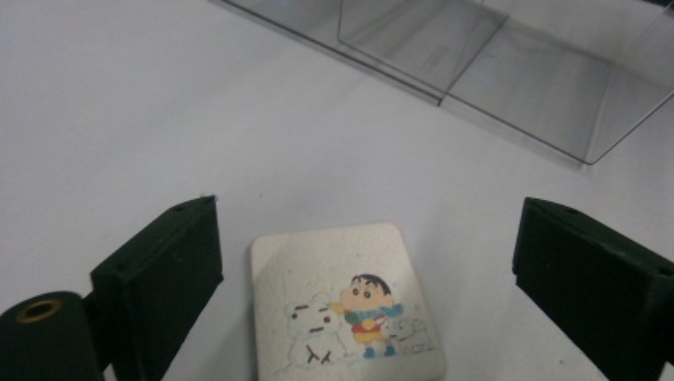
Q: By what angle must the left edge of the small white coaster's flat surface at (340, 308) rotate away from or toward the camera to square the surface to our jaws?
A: turn it 6 degrees away from the camera
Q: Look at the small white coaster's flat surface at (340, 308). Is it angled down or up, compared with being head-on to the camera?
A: up
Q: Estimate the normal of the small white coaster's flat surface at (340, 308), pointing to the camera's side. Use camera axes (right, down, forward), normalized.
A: (0.11, -0.62, -0.78)
